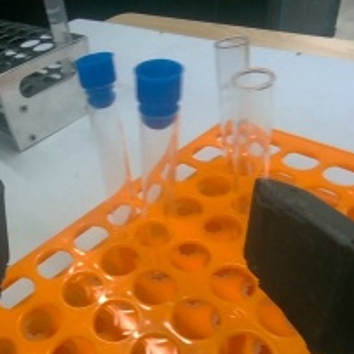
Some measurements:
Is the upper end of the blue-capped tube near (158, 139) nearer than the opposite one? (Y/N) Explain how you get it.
Ends: upper (159, 59); lower (158, 213)
Axis, lower to upper (right, down, forward): x=0.03, y=-0.65, z=-0.76
Result: Y
